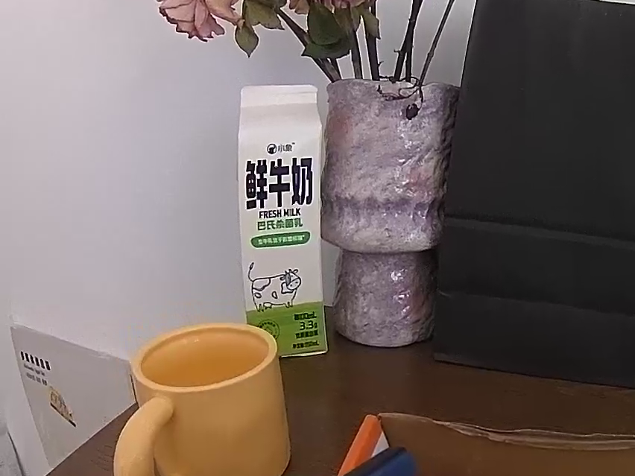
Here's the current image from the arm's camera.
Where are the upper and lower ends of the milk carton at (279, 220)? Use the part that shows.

(282, 84) and (289, 357)

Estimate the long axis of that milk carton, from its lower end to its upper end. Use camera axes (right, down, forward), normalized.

(-0.04, -0.98, -0.18)

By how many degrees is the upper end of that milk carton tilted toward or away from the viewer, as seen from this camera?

9 degrees toward

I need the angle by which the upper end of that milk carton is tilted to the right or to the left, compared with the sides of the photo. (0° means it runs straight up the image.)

1 degree left

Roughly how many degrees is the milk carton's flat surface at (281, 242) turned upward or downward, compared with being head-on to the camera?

12 degrees down

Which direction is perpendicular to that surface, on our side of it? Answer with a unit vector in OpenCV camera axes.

(0.15, 0.20, -0.97)

